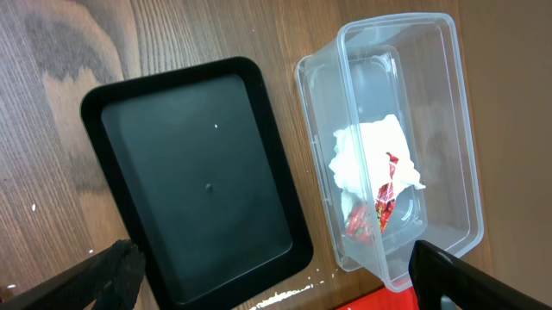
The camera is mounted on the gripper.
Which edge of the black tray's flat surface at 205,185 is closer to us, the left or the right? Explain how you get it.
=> Normal (right, down, forward): (0.38, 0.03, -0.92)
Result: the left edge
